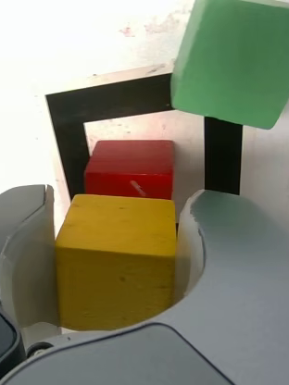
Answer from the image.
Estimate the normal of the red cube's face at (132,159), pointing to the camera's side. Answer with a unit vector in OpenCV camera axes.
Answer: [0.04, -0.86, -0.50]
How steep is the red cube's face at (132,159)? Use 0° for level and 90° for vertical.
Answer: 90 deg
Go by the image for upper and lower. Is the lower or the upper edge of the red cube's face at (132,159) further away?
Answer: the upper edge
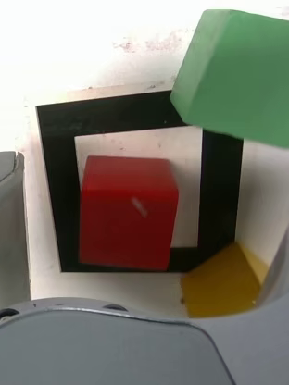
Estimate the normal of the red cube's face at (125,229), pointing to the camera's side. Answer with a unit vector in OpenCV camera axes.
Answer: [0.07, 0.44, -0.90]
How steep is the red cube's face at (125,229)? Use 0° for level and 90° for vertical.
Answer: 1 deg
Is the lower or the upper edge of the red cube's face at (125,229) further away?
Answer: the lower edge
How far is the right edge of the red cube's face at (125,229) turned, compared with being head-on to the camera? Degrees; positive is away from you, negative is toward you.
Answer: 1
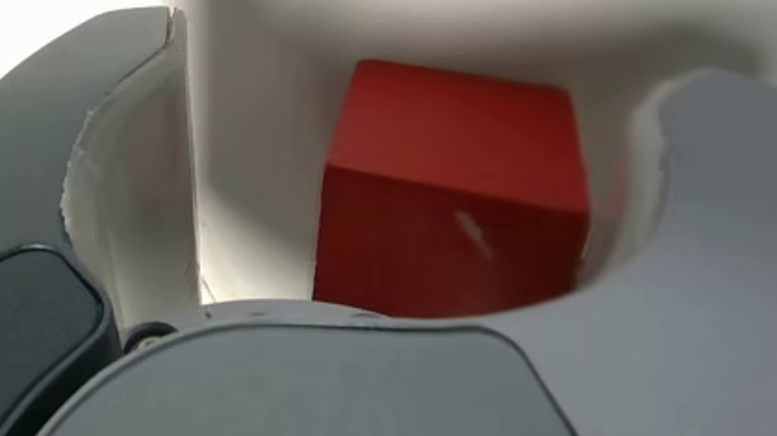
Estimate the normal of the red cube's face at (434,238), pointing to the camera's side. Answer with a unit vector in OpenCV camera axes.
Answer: [-0.11, 0.52, -0.85]
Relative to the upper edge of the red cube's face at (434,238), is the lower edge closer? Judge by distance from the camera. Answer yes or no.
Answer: no
